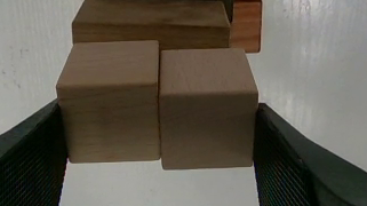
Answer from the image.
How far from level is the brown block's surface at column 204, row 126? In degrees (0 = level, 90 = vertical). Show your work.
Normal (right, down, forward): [0.03, 0.54, -0.84]
Up: [0.02, 0.53, -0.85]
Result: 1°
